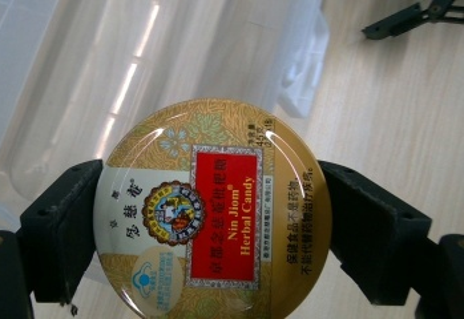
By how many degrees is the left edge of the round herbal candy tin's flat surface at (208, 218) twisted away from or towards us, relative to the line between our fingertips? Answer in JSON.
{"direction": "away", "degrees": 1}
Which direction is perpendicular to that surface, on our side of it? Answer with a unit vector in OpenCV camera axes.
(0.15, -0.08, -0.98)
